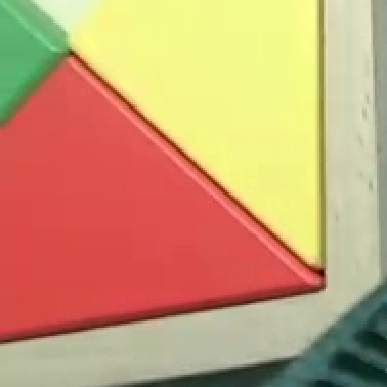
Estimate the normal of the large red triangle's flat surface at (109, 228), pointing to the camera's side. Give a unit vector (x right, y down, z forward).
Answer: x=-0.57, y=-0.15, z=-0.81
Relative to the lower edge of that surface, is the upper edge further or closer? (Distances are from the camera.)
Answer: further
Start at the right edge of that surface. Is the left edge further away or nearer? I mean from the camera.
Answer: further away
